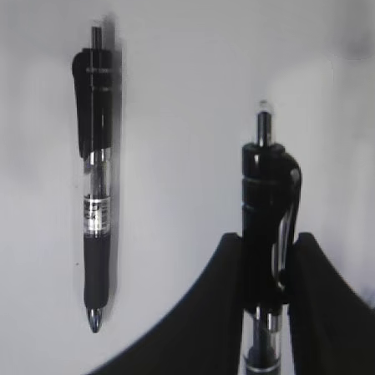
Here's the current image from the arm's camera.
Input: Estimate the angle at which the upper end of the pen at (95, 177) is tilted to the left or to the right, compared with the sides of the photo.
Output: to the left by 1°
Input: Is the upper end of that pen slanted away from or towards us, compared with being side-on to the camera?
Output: towards us
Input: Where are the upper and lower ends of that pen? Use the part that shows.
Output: (92, 26) and (98, 332)
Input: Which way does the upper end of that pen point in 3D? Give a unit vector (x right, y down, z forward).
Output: (0.03, -0.94, -0.34)
